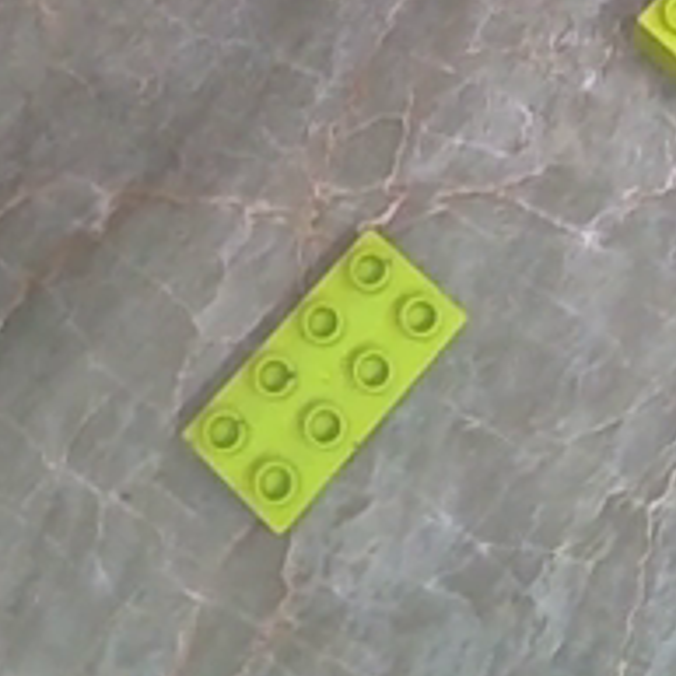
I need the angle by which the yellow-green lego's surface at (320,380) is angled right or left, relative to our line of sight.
5 degrees left
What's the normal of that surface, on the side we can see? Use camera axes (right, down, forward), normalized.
x=-0.08, y=-0.09, z=-0.99
